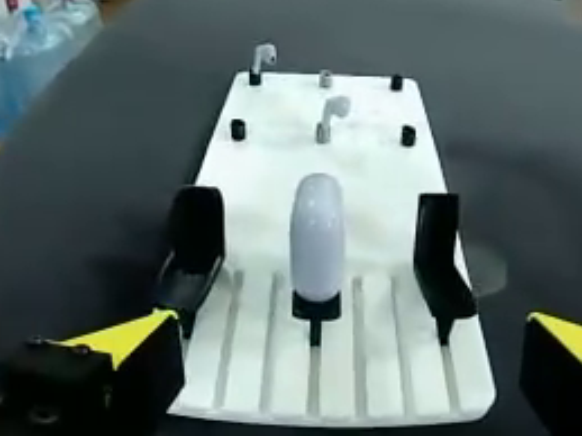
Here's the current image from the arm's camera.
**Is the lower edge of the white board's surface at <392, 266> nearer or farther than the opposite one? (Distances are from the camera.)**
Nearer

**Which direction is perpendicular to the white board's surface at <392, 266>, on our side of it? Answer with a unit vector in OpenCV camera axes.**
[-0.01, -0.72, -0.69]

